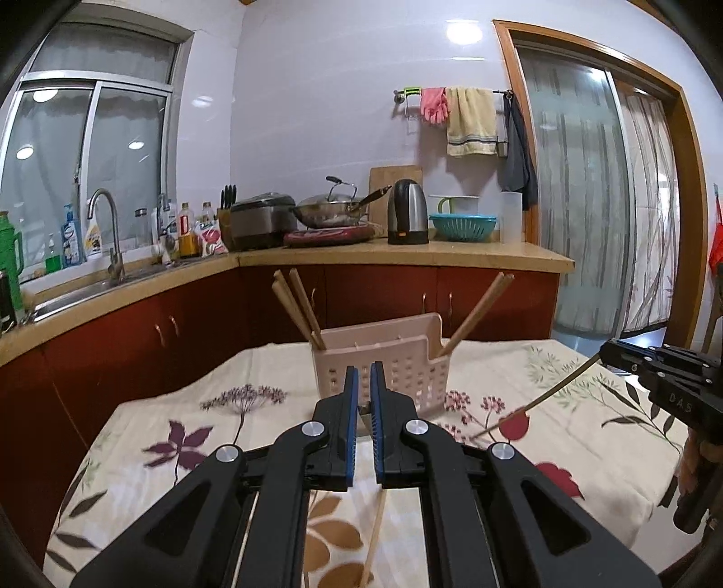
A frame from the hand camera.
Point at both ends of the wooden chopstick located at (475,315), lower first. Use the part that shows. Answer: (440,357) and (509,272)
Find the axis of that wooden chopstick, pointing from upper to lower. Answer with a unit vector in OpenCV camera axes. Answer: [-0.35, 0.73, 0.59]
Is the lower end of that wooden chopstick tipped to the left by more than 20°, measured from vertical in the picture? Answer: Yes
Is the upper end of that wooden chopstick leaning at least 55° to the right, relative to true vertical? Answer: No
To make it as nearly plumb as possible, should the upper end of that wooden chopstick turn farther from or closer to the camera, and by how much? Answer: Turn it farther from the camera by 12°
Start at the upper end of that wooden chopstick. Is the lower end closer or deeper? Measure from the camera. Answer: Deeper
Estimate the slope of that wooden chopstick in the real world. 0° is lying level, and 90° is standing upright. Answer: 58°
